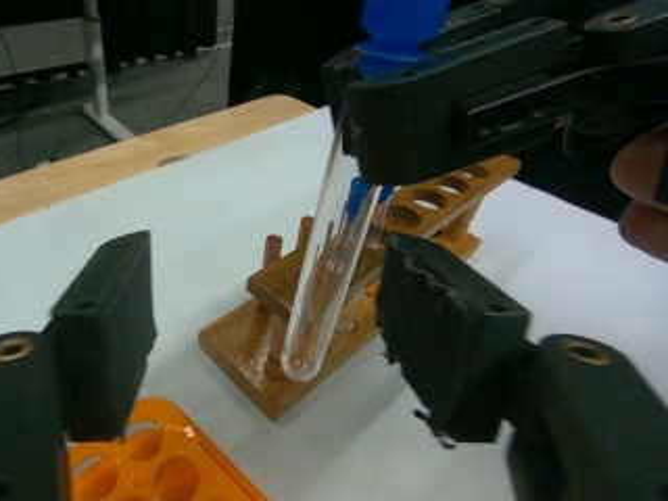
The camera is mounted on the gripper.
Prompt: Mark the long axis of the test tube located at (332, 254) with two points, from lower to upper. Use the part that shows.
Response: (303, 382) and (360, 122)

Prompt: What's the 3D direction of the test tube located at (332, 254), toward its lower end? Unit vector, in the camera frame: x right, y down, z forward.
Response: [-0.18, 0.85, 0.49]

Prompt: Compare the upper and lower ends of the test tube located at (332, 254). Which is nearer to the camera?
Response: upper

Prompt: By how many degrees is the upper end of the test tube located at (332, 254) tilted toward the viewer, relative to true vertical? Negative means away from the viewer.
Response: -9

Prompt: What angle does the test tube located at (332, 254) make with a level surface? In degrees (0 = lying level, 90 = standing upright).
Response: 81°

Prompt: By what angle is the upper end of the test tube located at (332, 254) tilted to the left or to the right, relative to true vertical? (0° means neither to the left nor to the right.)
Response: 4° left

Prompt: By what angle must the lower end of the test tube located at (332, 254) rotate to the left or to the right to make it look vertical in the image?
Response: turn it 12° right

